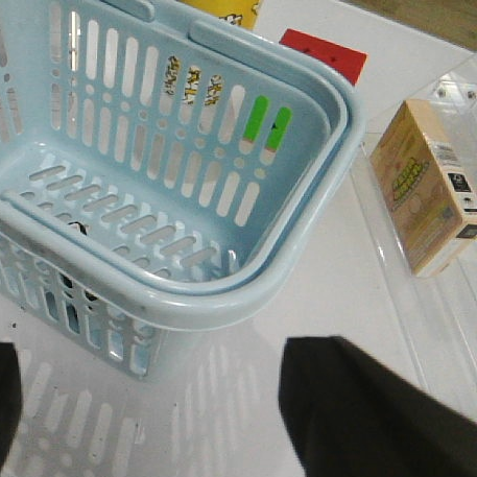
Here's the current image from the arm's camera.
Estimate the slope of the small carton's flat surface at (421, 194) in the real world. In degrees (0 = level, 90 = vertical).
89 deg.
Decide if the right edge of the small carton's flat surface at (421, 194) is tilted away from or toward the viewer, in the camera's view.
Toward.
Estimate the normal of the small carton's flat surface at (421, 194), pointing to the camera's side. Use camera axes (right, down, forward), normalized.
x=-0.96, y=-0.05, z=-0.27
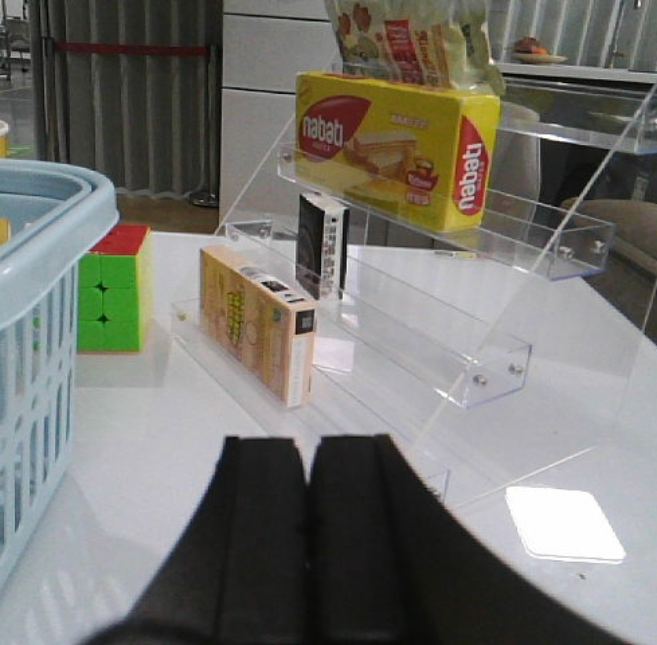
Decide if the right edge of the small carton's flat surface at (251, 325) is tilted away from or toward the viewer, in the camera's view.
Toward.
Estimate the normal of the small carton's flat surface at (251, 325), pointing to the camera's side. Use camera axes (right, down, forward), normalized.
x=-0.81, y=0.16, z=-0.56
